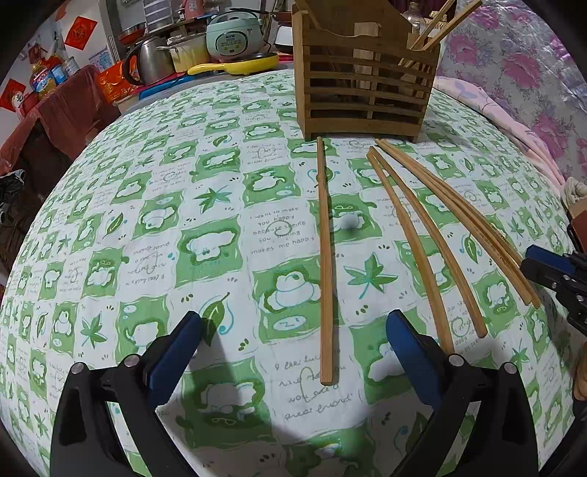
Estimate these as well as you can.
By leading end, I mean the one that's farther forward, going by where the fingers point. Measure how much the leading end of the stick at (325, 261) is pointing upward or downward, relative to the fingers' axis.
up by 41 deg

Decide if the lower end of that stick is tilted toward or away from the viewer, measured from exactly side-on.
toward

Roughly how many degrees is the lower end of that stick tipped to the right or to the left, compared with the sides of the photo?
right by 2 deg

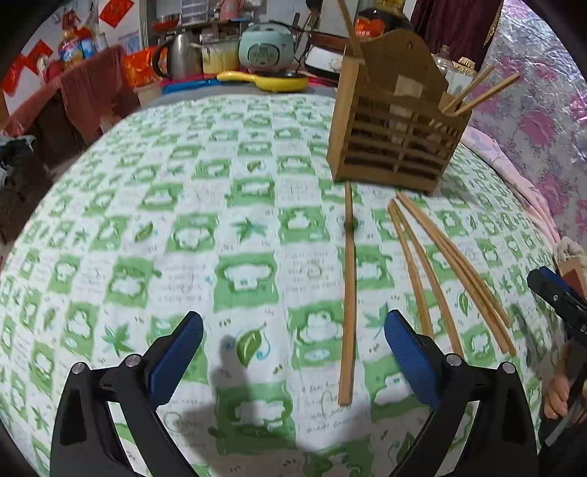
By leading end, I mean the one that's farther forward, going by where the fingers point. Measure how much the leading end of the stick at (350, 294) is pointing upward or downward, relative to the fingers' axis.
up by 37 deg

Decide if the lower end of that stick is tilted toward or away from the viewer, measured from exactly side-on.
toward

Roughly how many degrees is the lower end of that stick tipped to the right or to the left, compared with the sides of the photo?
left by 1 deg

